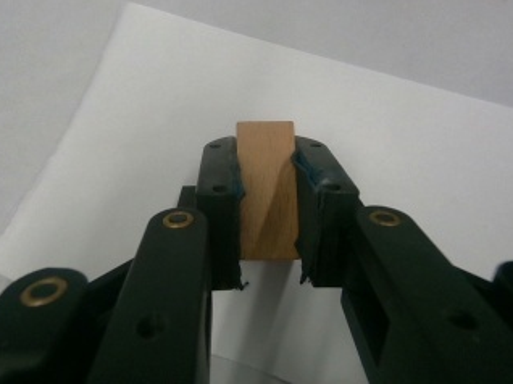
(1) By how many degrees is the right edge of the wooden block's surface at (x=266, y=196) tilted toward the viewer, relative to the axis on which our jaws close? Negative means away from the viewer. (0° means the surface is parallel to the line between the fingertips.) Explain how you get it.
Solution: Normal (right, down, forward): (0.03, -0.05, -1.00)
Line between the fingertips: (1.00, 0.00, 0.04)
Result: 0
